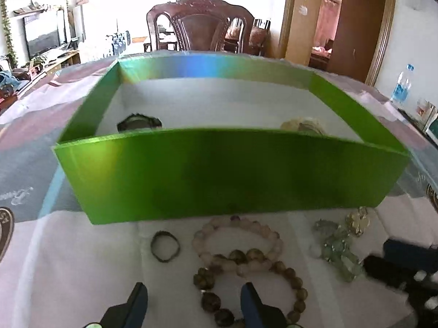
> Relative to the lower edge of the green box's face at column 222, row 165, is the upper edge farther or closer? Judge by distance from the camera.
closer
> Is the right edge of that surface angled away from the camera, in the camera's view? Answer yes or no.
yes
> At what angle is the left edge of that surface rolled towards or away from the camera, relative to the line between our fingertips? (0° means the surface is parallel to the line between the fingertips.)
6 degrees towards the camera
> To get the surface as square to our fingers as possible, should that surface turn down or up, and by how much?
turn it 42 degrees up
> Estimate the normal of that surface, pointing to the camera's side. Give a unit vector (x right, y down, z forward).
(0.18, 0.64, -0.75)
